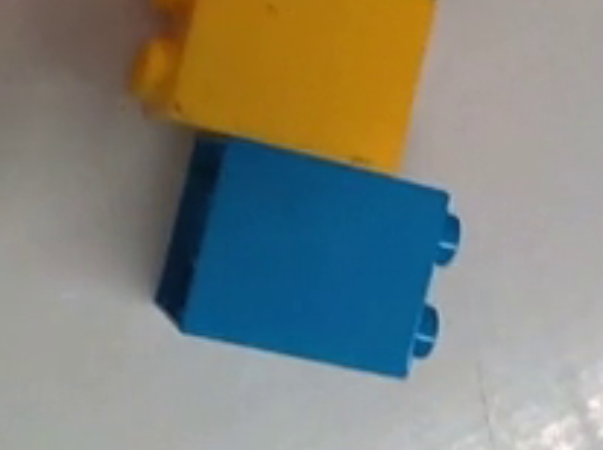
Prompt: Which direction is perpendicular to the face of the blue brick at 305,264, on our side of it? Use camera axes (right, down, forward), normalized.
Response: (0.24, 0.06, -0.97)

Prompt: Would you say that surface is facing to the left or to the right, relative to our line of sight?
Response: Right.

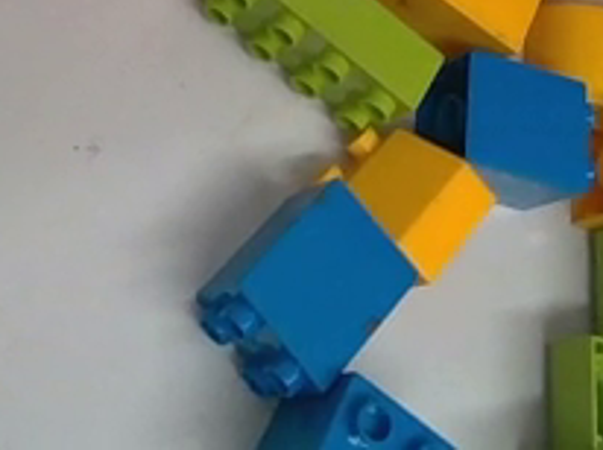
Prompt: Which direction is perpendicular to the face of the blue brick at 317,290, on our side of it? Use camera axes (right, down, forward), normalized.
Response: (0.37, -0.15, -0.92)

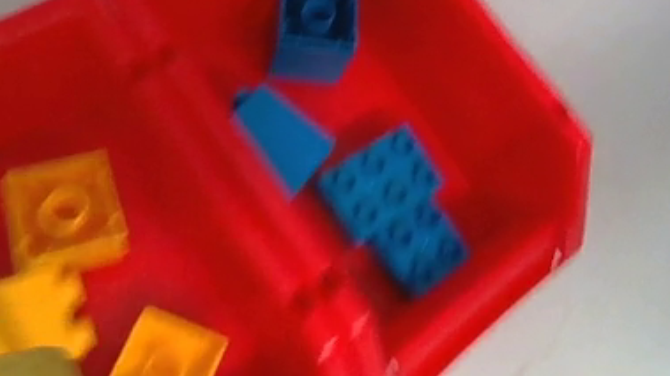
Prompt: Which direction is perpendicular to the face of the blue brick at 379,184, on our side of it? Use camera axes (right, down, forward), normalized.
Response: (0.27, -0.25, -0.93)

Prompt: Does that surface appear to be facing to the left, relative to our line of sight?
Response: No.

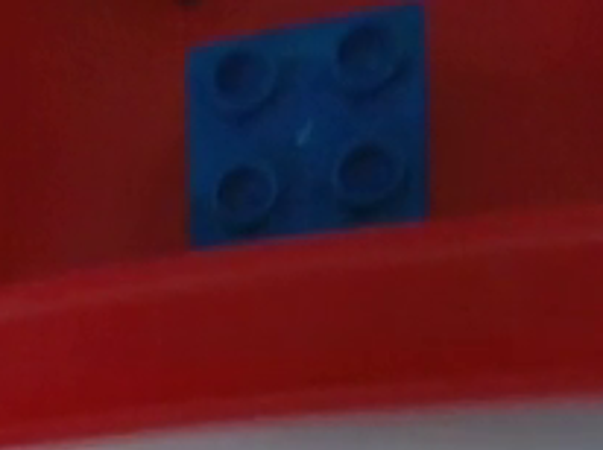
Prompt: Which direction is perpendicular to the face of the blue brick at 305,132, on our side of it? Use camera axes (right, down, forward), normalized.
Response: (0.01, -0.30, -0.95)

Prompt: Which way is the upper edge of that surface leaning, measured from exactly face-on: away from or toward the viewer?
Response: Away.

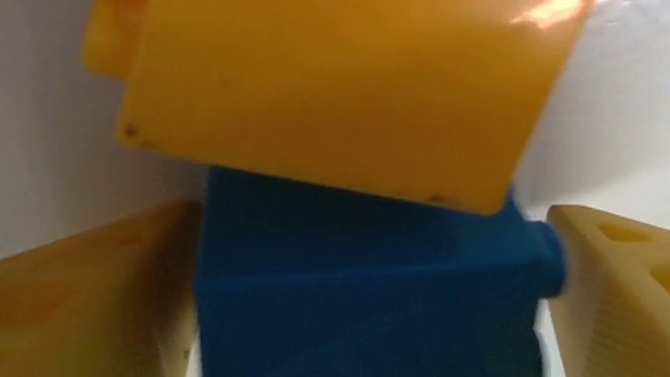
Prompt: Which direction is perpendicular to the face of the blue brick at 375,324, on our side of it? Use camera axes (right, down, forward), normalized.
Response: (0.11, 0.51, -0.85)

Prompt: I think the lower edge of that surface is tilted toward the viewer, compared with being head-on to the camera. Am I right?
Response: No.

